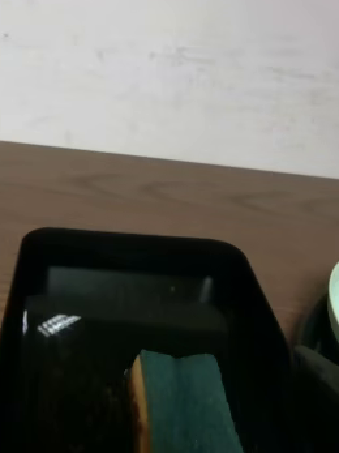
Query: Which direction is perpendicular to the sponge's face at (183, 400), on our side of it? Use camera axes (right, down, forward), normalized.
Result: [0.19, -0.81, -0.56]
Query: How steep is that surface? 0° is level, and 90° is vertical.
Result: 2 deg
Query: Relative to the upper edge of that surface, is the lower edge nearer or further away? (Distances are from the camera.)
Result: nearer
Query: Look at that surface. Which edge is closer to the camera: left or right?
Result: the left edge
